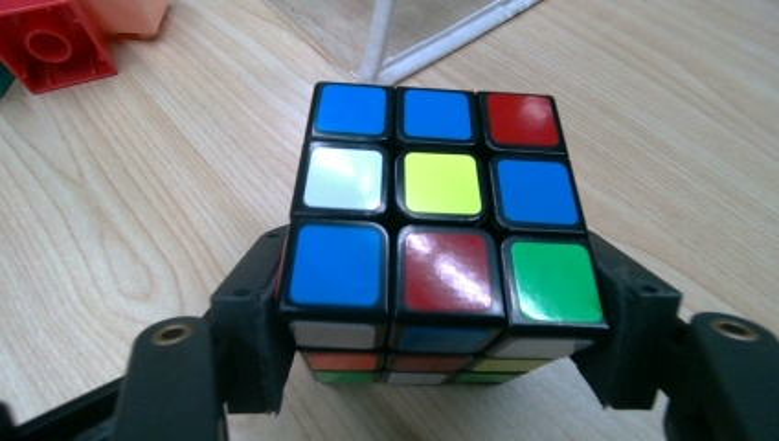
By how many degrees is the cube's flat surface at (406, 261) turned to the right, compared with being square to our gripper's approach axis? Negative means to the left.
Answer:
4
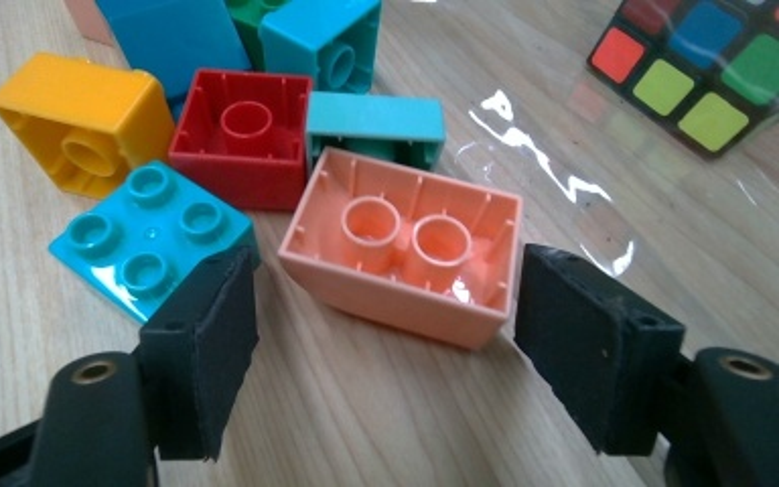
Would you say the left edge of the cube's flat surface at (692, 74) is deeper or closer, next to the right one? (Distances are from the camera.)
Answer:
deeper
